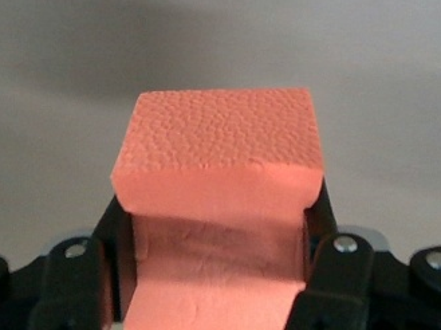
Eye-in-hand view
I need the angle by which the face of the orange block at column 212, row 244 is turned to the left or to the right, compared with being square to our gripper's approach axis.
left by 1 degree
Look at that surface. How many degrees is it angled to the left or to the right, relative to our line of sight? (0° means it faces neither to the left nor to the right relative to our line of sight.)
left by 5 degrees
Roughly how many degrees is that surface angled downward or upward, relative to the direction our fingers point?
down by 1 degree
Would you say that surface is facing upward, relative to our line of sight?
no
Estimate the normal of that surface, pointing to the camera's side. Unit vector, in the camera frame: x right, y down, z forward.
(-0.07, 0.41, -0.91)
